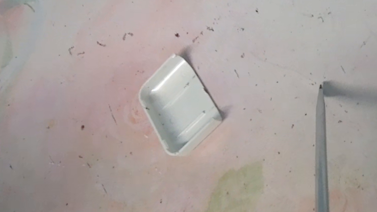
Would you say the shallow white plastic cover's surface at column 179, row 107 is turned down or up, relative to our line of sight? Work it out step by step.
Normal (right, down, forward): x=-0.56, y=-0.27, z=-0.78
Result: Up

